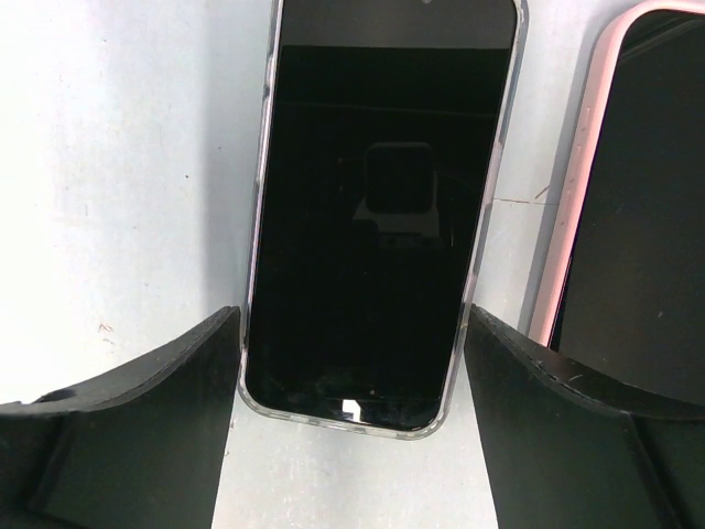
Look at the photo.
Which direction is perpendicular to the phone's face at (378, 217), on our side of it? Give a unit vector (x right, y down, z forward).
[-0.04, 0.20, -0.98]
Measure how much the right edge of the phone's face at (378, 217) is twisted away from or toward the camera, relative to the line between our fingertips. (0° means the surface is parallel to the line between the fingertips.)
1 deg toward
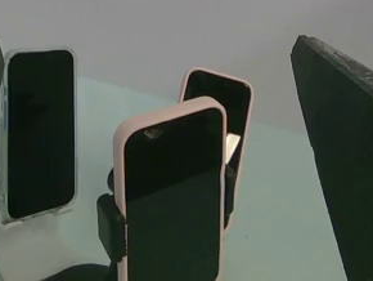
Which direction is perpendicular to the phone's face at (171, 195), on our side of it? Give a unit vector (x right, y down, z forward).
[0.50, 0.49, -0.71]
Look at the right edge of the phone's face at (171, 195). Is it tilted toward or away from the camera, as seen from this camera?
Away
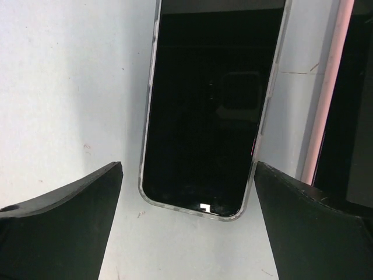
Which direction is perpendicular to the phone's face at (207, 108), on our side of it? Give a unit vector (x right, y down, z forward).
[-0.21, 0.18, -0.96]
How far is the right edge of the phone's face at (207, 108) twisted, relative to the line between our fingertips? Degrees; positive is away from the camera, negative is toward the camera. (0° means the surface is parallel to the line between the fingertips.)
-11
